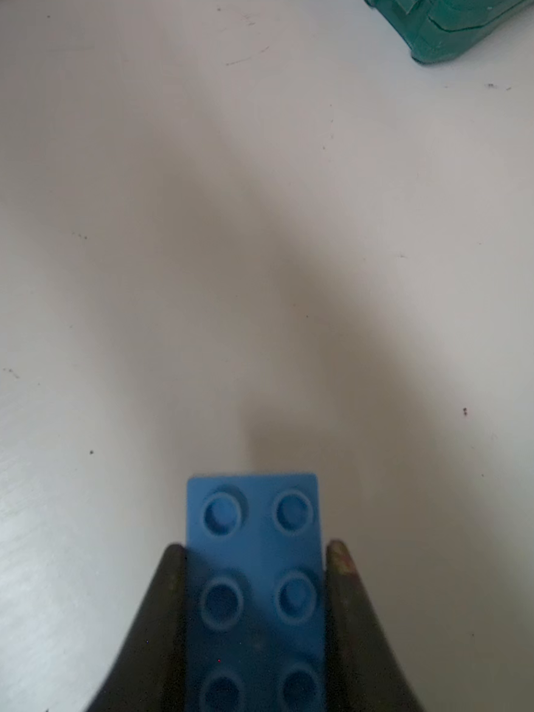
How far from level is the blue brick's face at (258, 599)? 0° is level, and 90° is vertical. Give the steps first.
Normal (right, down, forward): [0.04, -0.24, -0.97]
Up: [0.26, -0.25, -0.93]
Result: 13°

